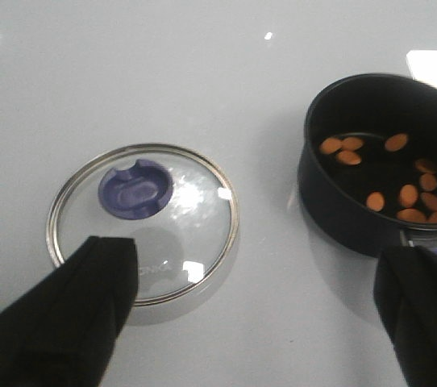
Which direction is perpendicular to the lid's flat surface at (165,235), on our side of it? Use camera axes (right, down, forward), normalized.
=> (0.00, -0.52, -0.85)
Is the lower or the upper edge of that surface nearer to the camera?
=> the lower edge
